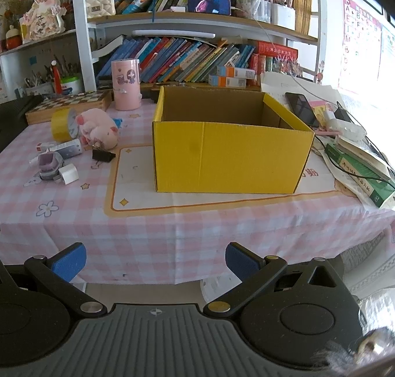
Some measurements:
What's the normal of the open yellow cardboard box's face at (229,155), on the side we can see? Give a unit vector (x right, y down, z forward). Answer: x=0.08, y=0.65, z=-0.76
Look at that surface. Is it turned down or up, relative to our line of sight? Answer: down
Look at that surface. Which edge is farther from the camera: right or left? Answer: right
